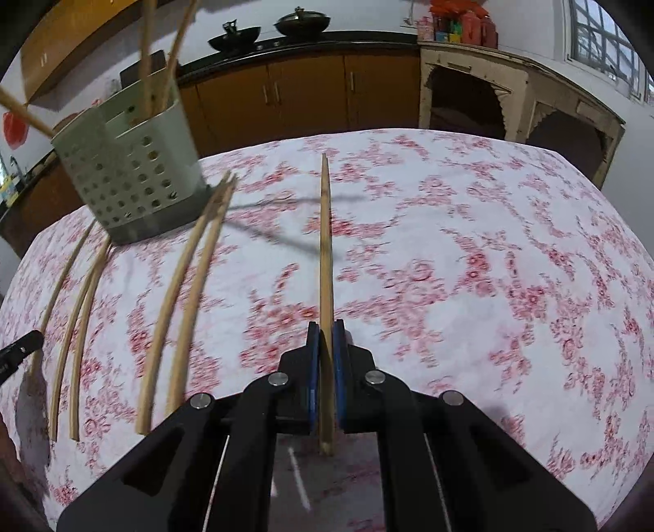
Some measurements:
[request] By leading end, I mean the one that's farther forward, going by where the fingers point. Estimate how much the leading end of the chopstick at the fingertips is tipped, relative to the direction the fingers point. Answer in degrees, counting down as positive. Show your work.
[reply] Ends: upper (325, 153); lower (327, 455)
Axis, lower to upper (right, down, forward): [-0.01, -0.76, 0.65]
Fingers: [0.00, -0.26, 0.97]
Result: -34
